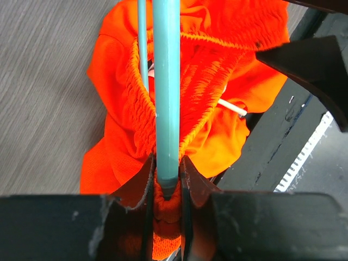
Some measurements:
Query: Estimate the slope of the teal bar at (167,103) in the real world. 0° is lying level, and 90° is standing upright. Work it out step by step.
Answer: Ends: upper (168,0); lower (166,196)
Axis, lower to upper (right, down, forward): (0.02, -0.92, -0.38)
Up: (0.25, 0.20, -0.95)
Result: 11 degrees.
